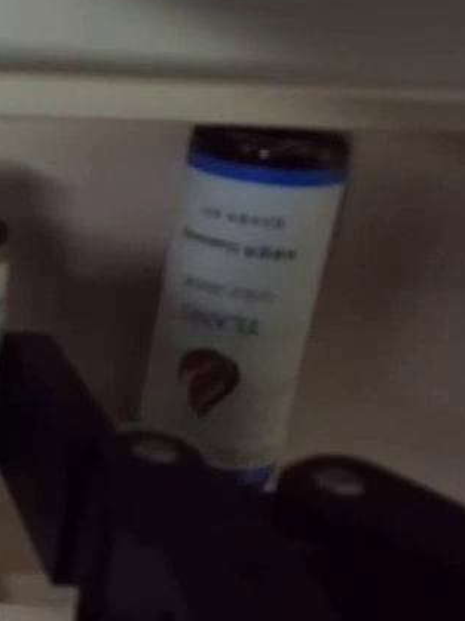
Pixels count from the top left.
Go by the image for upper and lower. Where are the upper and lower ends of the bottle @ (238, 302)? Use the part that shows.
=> (271, 127) and (205, 473)
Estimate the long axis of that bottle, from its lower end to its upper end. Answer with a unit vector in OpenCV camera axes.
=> x=0.17, y=-0.94, z=-0.30
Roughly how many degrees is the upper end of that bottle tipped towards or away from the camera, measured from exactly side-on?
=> Towards by 17 degrees
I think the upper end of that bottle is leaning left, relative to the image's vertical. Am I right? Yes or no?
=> No
